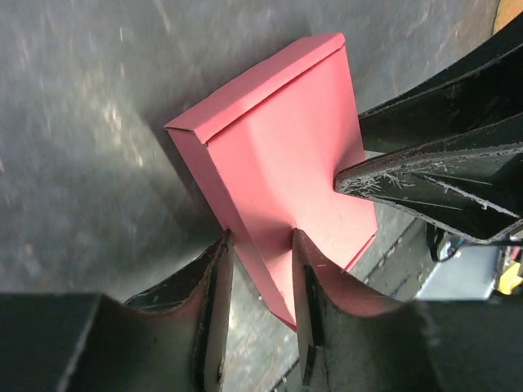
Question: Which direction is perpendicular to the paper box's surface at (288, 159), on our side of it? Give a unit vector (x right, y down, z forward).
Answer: (0.66, 0.27, -0.71)

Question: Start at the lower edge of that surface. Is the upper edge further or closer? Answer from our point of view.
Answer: closer

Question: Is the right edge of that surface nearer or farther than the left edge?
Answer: farther

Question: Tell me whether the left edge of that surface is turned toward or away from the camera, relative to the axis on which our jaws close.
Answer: toward

